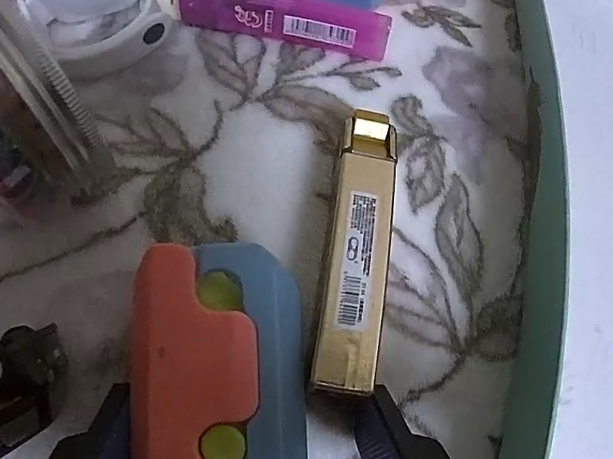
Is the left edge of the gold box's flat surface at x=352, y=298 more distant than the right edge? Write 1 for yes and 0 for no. 0
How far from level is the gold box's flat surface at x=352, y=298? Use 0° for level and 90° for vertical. 2°
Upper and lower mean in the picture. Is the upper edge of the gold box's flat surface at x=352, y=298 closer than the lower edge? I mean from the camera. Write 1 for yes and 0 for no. 0
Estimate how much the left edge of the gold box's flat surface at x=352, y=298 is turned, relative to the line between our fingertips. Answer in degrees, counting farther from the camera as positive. 2
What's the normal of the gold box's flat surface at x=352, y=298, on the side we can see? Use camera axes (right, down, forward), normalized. (0.09, -0.38, -0.92)
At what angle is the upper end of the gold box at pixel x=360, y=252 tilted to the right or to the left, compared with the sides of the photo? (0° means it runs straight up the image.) to the right by 6°
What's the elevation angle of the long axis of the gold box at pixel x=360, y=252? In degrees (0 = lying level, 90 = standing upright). 2°
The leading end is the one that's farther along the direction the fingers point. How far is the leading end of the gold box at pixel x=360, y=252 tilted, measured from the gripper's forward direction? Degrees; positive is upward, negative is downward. 56
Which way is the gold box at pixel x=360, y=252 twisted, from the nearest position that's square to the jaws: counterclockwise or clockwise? clockwise
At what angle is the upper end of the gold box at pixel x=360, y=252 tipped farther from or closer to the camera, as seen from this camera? farther from the camera by 25°
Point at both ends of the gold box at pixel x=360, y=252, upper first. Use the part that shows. x=372, y=111 and x=340, y=393
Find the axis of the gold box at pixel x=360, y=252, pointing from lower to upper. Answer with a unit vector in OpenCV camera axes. (0.15, -0.89, 0.42)
